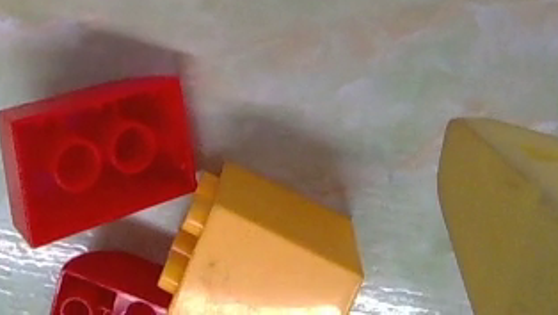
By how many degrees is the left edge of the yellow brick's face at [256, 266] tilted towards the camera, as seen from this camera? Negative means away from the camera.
-2
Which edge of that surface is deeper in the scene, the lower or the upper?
lower
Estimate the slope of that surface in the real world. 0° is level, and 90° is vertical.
2°
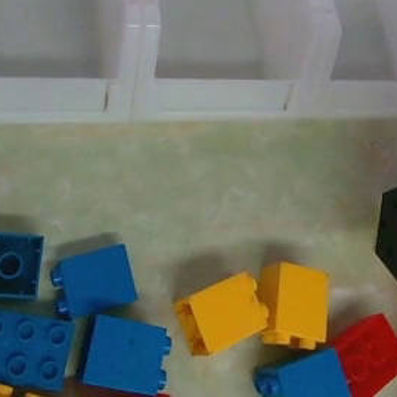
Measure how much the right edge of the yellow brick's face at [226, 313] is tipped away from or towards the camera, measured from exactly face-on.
away by 19°
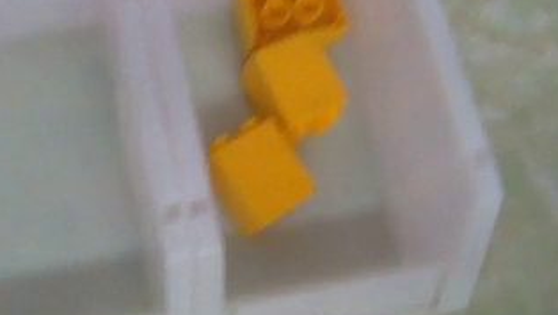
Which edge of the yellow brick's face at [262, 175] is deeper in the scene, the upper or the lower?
upper
